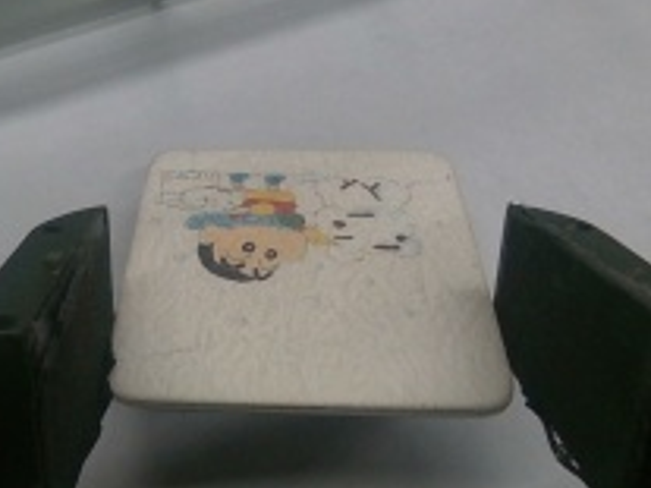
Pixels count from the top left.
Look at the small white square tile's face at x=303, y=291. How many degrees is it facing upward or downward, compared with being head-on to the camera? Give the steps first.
Normal (right, down, forward): [0.10, -0.68, -0.73]
Result: 39° up
